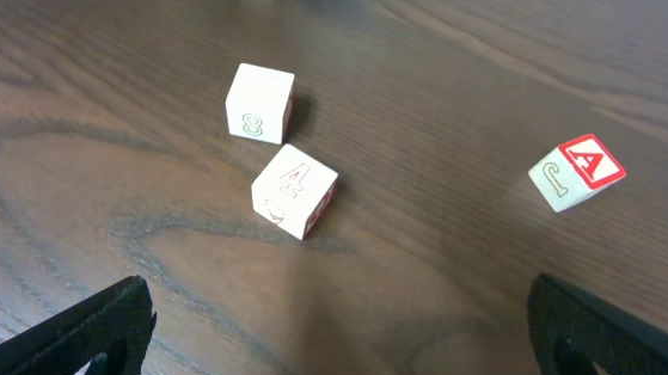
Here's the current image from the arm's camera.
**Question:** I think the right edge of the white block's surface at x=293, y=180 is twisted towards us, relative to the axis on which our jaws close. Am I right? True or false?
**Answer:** False.

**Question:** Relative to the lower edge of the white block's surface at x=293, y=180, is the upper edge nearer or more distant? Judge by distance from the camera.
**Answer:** More distant.

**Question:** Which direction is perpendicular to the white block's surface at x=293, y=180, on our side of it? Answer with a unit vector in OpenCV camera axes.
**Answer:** (0.15, -0.42, -0.90)

